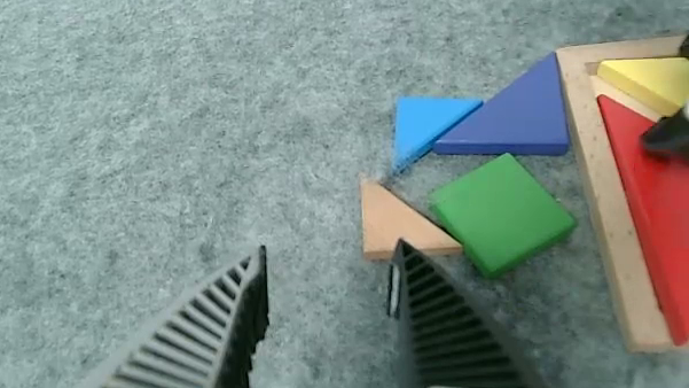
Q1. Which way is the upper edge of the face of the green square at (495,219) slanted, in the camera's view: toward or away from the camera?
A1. away

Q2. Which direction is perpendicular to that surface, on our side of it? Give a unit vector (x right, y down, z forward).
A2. [-0.05, -0.38, -0.92]

